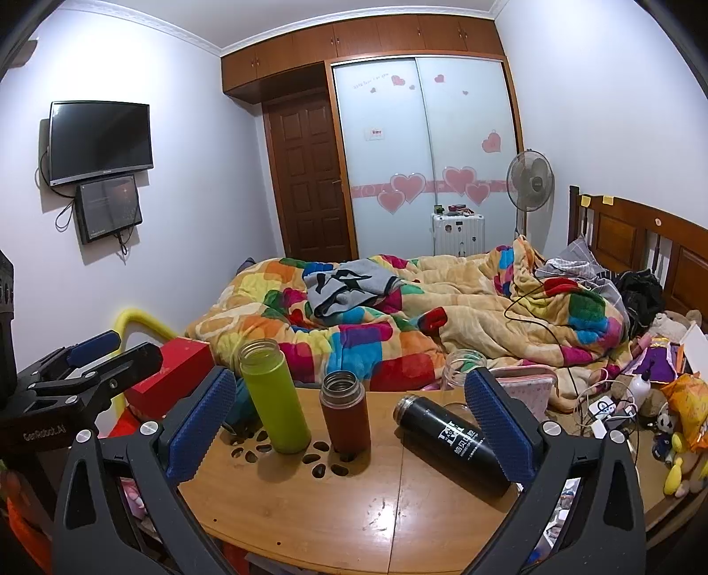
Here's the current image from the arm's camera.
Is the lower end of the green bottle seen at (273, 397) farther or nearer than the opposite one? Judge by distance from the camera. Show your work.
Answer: Ends: lower (296, 452); upper (254, 340)
Axis, upper to lower (right, down, forward): x=0.14, y=0.95, z=0.29
Result: farther
